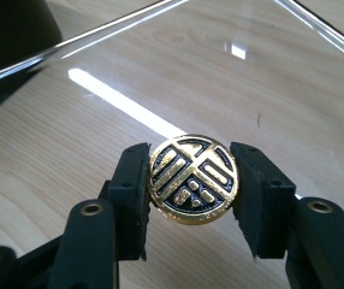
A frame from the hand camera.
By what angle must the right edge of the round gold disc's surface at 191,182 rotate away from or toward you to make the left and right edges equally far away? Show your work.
Normal (right, down, forward): (-0.09, -0.46, -0.88)
Result: Turn it 1° away from me
